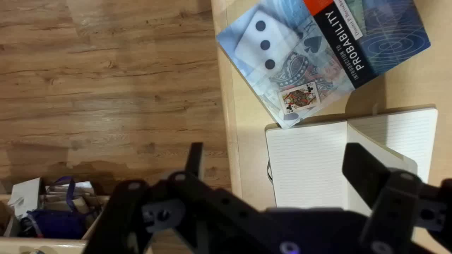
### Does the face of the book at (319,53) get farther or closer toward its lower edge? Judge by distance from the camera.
farther

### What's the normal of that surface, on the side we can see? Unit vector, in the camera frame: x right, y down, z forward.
x=-0.12, y=0.43, z=-0.90

